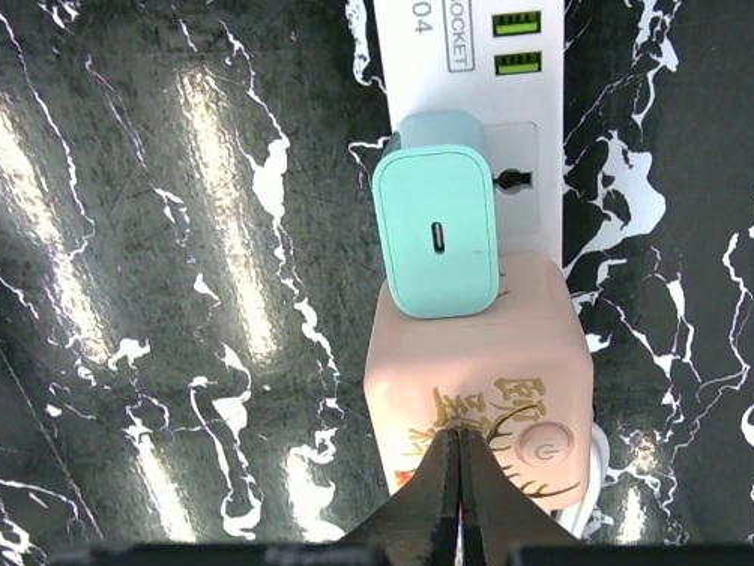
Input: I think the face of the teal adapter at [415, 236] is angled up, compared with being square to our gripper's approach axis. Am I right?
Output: Yes.
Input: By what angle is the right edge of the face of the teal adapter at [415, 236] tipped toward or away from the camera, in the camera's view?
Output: 3° toward the camera.
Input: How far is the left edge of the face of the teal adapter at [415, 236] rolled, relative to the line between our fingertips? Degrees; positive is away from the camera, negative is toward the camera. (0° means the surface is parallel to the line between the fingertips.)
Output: -1
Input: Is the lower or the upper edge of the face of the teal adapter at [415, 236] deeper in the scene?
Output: The lower edge.
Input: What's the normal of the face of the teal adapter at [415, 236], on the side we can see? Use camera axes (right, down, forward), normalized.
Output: (-0.11, 0.42, -0.90)
